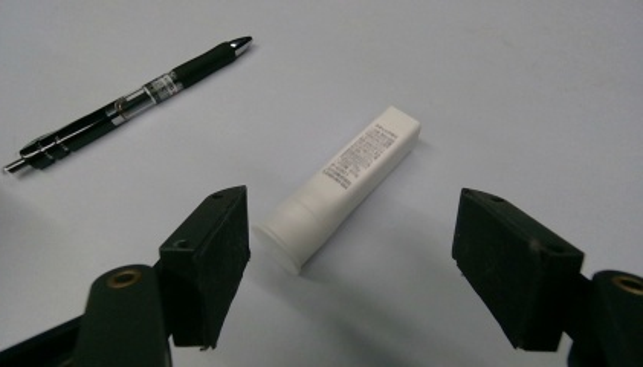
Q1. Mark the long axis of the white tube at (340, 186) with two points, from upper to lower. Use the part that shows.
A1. (410, 115) and (271, 255)

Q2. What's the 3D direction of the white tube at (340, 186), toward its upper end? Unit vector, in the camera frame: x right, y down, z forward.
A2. (0.66, -0.63, 0.41)

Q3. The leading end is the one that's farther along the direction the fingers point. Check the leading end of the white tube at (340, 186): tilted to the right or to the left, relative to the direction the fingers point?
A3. right

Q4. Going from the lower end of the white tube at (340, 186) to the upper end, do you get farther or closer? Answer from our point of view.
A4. farther

